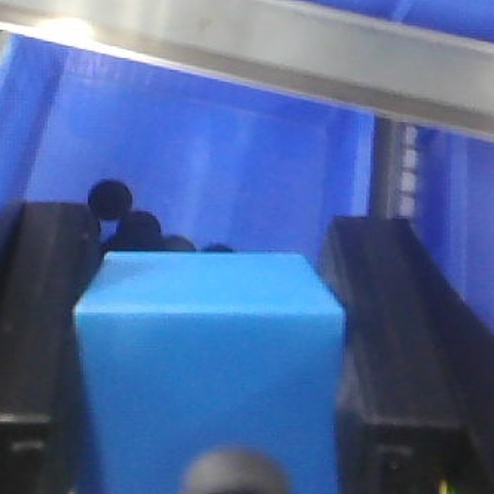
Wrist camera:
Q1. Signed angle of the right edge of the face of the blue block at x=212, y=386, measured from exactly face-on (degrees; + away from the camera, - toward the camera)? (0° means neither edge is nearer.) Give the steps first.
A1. Normal (right, down, forward): (0.10, 0.37, -0.92)
Result: 3

